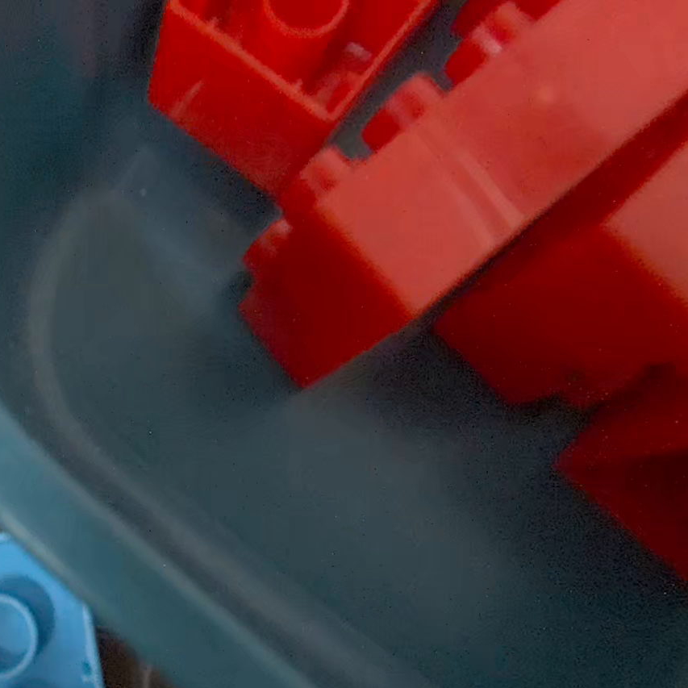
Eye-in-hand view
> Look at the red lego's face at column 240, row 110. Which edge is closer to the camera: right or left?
right
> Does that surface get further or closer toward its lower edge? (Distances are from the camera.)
further
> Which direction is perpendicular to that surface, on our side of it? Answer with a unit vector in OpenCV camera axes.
x=-0.50, y=0.69, z=-0.52
